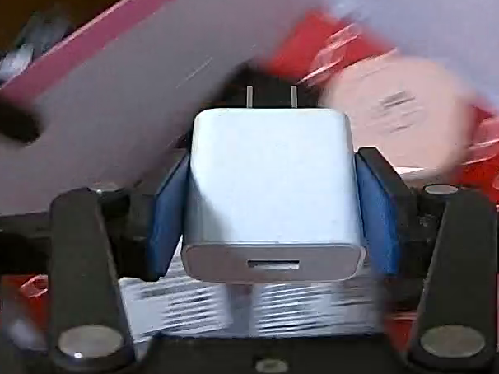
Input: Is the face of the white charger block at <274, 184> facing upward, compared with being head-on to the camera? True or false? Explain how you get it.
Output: Normal (right, down, forward): (-0.08, -0.52, -0.85)
Result: True
